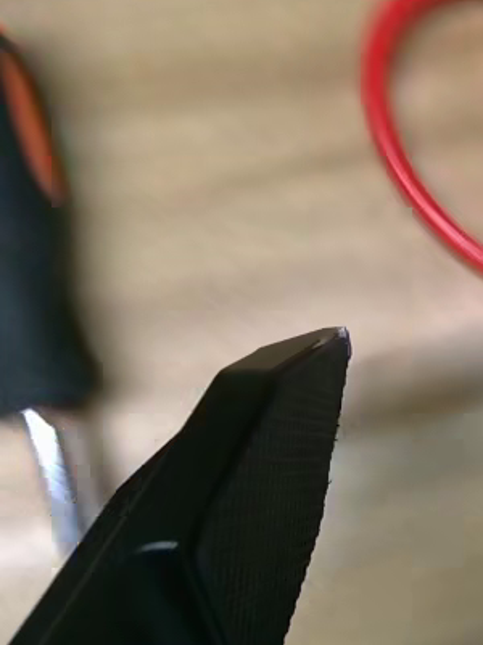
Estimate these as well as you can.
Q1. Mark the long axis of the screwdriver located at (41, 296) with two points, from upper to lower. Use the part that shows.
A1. (10, 29) and (72, 553)

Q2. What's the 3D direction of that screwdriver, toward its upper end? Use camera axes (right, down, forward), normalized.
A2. (-0.13, -0.99, 0.04)

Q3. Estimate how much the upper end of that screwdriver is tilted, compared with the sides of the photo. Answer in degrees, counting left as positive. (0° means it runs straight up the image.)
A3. 7

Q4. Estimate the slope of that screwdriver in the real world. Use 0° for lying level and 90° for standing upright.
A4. 7 deg.

